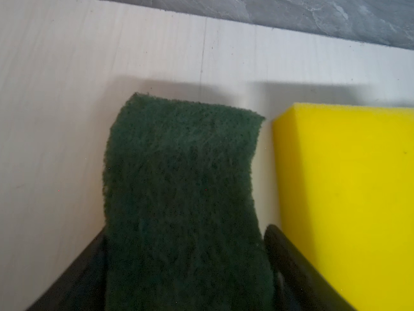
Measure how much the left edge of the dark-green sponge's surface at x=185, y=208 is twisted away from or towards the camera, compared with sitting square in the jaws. Towards by 5°
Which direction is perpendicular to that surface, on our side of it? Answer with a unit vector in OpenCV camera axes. [0.16, -0.18, -0.97]
